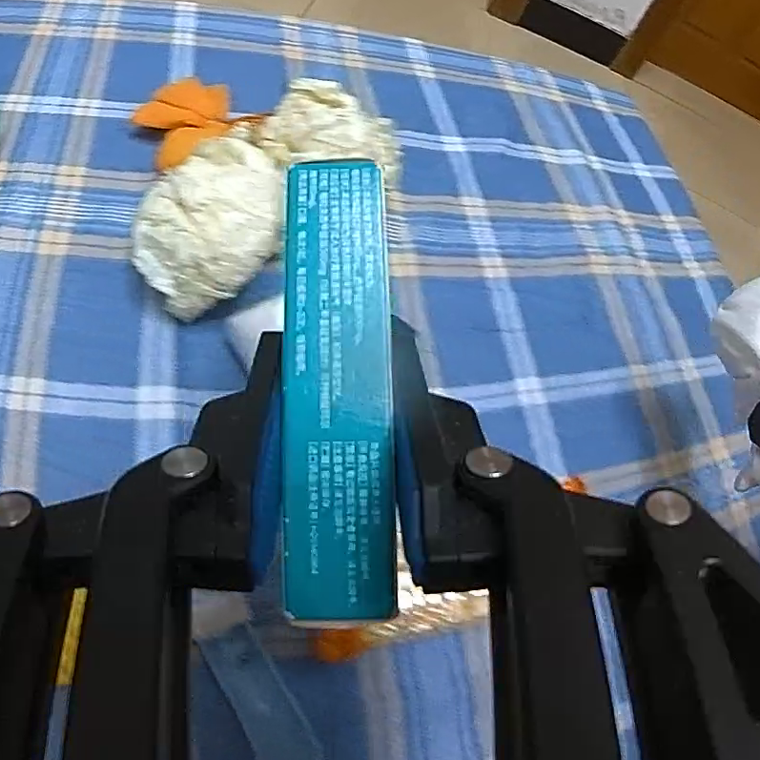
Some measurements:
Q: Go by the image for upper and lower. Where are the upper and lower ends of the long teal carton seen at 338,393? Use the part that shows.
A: 339,157 and 338,626
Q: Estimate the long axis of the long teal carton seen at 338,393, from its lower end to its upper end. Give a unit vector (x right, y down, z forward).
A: (-0.02, -0.98, 0.20)
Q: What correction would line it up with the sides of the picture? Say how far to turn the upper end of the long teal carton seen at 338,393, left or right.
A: 0 deg
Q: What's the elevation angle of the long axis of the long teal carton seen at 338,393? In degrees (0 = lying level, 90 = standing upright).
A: 13 deg
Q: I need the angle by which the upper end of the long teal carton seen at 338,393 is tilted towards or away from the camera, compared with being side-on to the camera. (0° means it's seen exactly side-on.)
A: 12 deg away
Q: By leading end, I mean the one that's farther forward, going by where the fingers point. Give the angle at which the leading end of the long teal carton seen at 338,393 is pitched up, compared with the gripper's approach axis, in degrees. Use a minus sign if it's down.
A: 45
